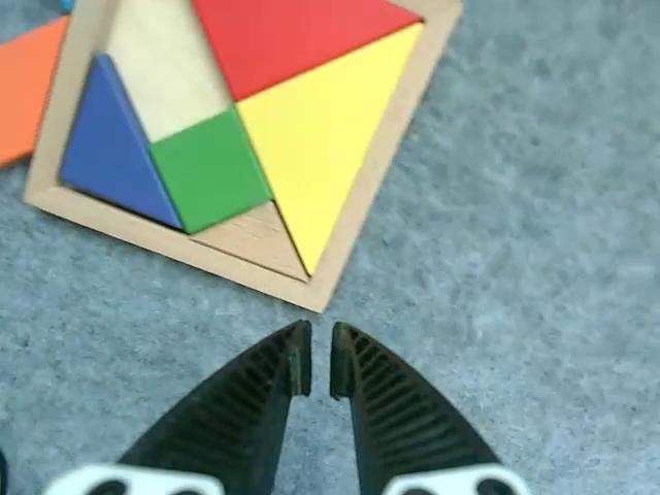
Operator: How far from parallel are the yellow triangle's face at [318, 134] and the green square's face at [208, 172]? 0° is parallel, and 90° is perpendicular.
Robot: 1°
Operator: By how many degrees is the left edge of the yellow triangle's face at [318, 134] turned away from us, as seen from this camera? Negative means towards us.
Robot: 3
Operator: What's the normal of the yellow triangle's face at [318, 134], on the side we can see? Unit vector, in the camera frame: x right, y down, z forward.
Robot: x=-0.03, y=0.23, z=-0.97
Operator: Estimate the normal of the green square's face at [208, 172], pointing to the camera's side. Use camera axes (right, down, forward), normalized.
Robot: x=-0.05, y=0.23, z=-0.97
